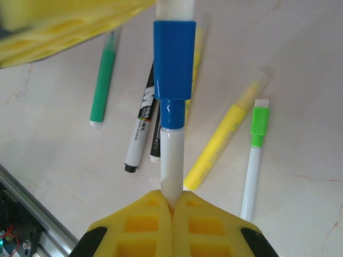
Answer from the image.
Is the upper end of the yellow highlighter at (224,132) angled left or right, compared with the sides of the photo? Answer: right
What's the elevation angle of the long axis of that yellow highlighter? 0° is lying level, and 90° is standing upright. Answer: 3°
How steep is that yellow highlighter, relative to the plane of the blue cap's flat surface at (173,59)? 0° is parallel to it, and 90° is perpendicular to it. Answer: 7°
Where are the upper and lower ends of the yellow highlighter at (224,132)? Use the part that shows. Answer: (264,72) and (187,188)
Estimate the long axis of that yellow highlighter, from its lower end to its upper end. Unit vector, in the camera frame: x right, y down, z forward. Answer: x=0.51, y=-0.84, z=-0.19
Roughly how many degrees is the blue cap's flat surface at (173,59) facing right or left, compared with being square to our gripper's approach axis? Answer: 1° right
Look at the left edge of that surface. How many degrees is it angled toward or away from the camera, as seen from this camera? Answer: 1° toward the camera
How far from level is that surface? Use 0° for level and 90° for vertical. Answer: 35°
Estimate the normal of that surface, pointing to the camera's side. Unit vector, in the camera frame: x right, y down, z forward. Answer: x=0.01, y=0.36, z=-0.93
